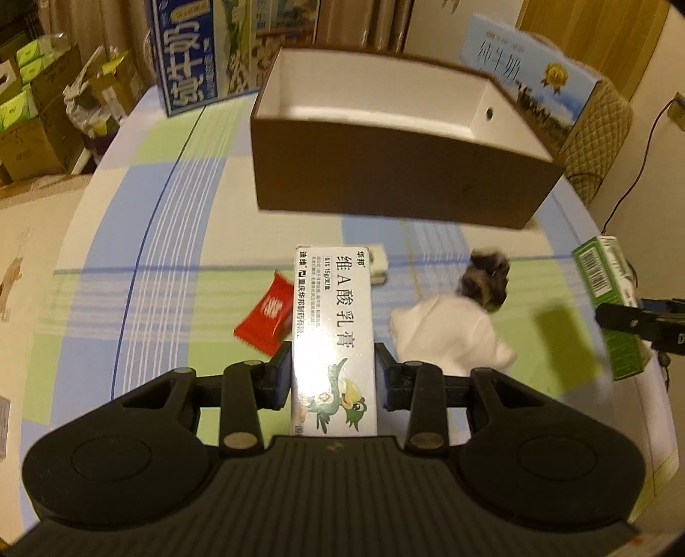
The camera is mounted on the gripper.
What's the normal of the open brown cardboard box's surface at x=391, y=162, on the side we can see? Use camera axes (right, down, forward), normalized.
(0.04, 0.86, -0.51)
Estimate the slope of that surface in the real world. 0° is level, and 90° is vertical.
89°
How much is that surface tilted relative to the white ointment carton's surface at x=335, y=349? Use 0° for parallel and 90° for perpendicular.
85°
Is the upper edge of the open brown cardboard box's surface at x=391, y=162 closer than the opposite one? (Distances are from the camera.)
yep
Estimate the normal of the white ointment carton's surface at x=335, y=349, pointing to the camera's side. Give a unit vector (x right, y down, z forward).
(0.04, -0.43, -0.90)
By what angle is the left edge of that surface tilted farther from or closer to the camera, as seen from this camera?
closer to the camera by 1°
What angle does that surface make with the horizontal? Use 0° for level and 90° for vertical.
8°
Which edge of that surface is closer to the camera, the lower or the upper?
the lower edge
